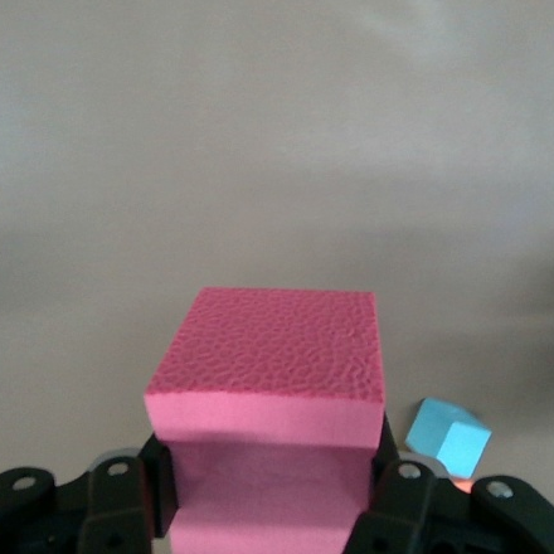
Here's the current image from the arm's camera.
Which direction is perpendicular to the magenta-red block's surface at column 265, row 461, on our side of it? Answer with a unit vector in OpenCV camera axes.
[-0.17, 0.45, -0.88]
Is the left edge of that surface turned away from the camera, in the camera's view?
yes
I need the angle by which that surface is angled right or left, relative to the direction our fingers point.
left by 7 deg
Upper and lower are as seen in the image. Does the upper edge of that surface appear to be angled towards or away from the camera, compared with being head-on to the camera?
towards
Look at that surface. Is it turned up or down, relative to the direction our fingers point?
down
